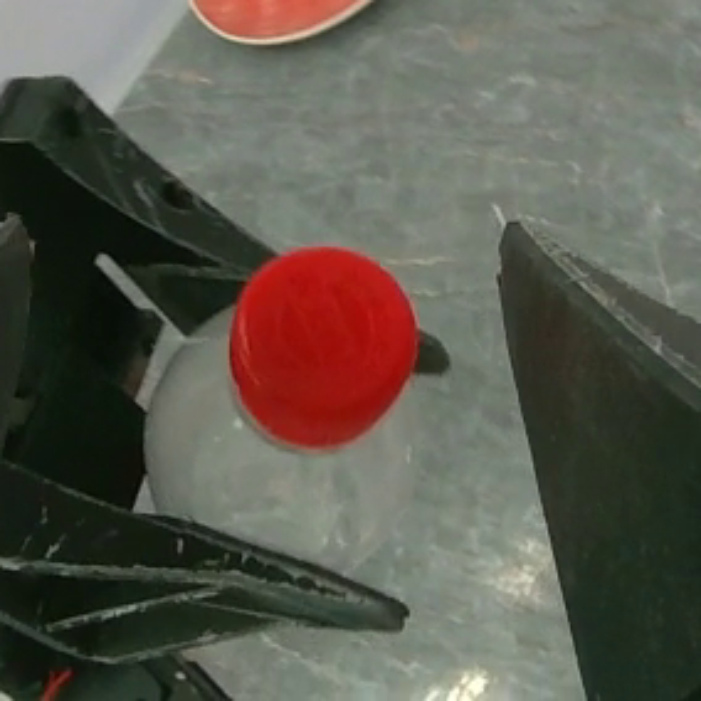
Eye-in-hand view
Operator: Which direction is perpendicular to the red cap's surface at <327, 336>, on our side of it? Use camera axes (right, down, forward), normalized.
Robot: [0.07, -0.25, -0.96]
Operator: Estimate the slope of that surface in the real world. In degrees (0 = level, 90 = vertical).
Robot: 26 degrees
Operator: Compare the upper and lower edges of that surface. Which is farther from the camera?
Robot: upper
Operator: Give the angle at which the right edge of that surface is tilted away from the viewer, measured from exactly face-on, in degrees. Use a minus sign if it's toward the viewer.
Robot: 3
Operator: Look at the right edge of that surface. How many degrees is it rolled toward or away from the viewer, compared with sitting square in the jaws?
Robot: 0 degrees
